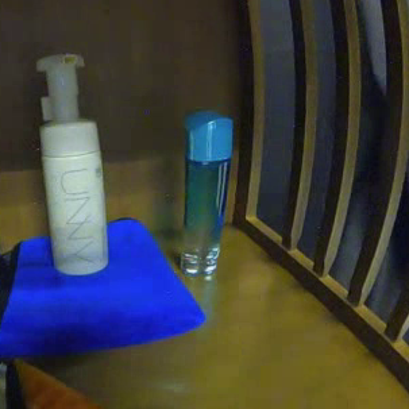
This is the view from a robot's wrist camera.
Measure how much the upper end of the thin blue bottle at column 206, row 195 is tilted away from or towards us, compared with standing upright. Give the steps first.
Ends: upper column 208, row 112; lower column 196, row 277
Axis, lower to upper (right, down, forward): (0.06, -0.89, -0.46)
Up: (0.08, -0.91, -0.40)
Result: 4° towards.
